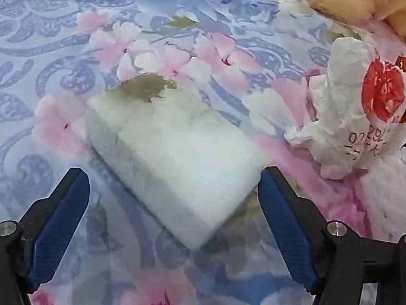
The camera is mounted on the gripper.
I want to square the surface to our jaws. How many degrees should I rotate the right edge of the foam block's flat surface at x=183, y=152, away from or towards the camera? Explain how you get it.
Normal (right, down, forward): [0.15, -0.47, -0.87]
Line between the fingertips: [0.99, -0.01, 0.12]
Result: turn it towards the camera by 3°

